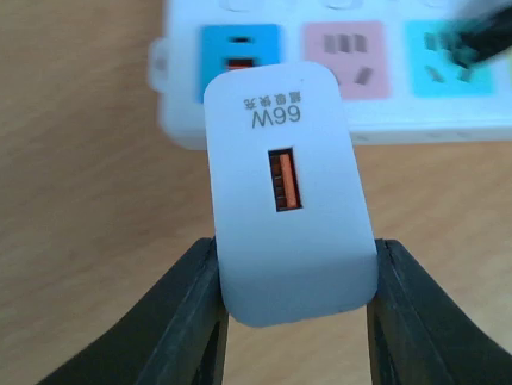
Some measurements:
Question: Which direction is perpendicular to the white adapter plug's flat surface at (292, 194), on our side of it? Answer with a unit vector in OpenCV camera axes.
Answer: [0.00, -0.18, -0.98]

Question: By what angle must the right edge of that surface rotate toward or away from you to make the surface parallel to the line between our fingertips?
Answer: turn it 5° toward me

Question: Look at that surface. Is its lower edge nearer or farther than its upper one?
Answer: nearer

